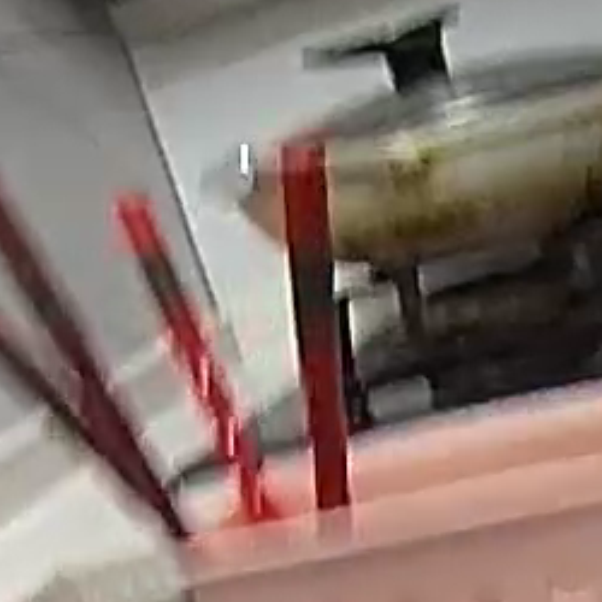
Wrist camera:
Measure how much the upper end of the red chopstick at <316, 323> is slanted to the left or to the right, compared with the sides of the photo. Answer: 5 deg left
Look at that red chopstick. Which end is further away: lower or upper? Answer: lower
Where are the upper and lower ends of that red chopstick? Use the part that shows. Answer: <300, 137> and <335, 511>
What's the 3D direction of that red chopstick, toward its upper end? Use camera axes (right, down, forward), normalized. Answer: x=-0.11, y=-0.90, z=-0.43
